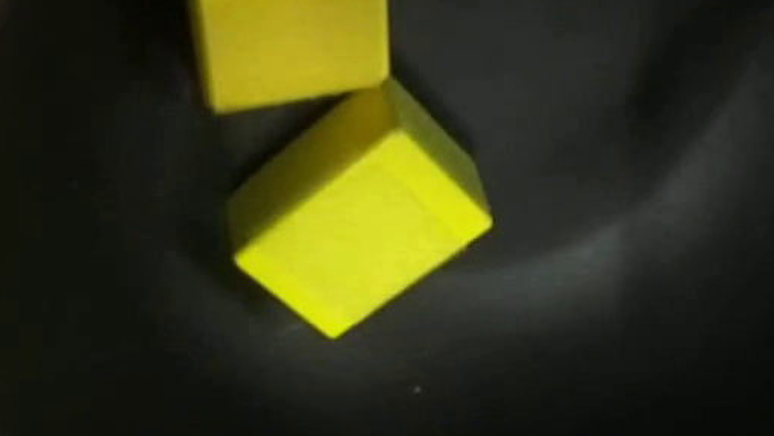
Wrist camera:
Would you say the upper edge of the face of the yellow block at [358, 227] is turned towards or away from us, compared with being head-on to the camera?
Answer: Towards
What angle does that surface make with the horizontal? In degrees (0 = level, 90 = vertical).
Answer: 1 degree
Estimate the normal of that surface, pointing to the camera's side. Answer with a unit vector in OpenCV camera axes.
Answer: x=0.16, y=0.59, z=-0.79
